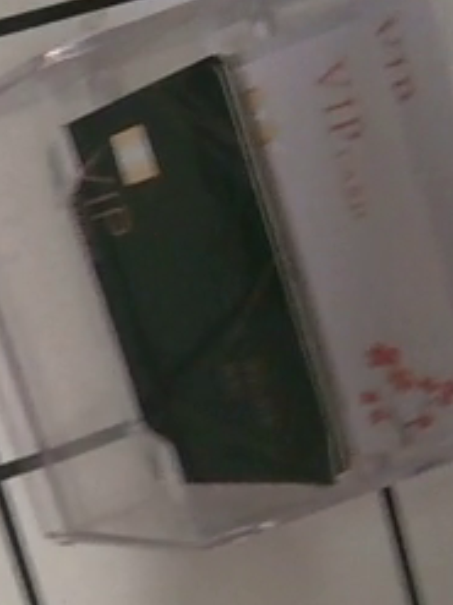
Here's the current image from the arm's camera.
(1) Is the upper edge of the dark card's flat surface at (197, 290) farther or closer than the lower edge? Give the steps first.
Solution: Normal (right, down, forward): [-0.62, 0.31, -0.72]
Result: closer
